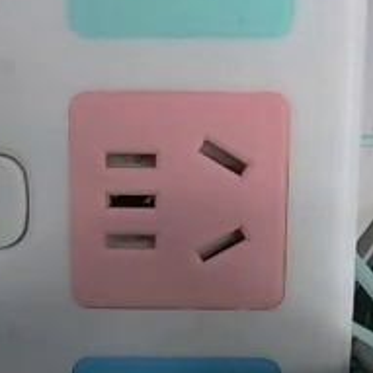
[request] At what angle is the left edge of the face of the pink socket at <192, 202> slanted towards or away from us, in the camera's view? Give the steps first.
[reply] Normal (right, down, forward): [0.01, 0.08, -1.00]
Result: 1 degree towards
